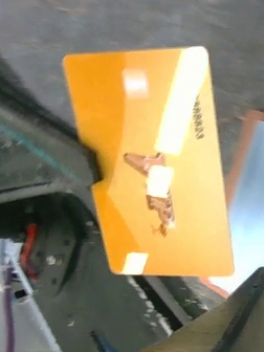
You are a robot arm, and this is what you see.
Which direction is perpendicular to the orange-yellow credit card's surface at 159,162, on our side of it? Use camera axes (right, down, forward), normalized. [-0.49, 0.24, -0.83]
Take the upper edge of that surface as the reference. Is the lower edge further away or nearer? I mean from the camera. Further away.
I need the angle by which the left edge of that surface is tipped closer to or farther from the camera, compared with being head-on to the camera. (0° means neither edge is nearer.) Farther by 28°.
